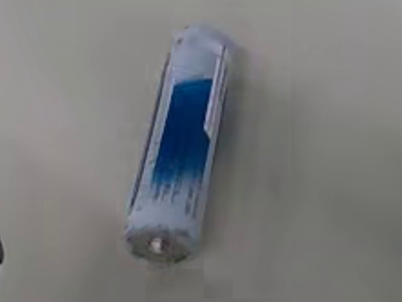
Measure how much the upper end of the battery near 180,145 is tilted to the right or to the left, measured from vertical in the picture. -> right by 11°
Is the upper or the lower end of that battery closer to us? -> lower
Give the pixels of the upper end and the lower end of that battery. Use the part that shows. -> 204,25 and 157,262
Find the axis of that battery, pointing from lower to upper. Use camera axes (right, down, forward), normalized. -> (0.14, -0.80, 0.59)
